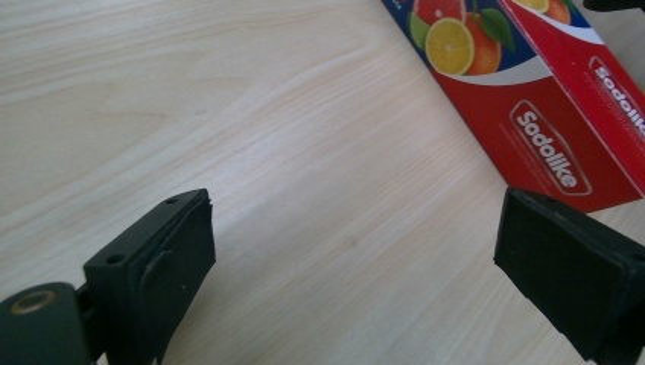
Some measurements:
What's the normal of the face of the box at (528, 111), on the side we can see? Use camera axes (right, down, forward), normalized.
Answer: (-0.74, 0.39, -0.55)
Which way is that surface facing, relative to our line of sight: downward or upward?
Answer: Down
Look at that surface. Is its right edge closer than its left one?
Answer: Yes
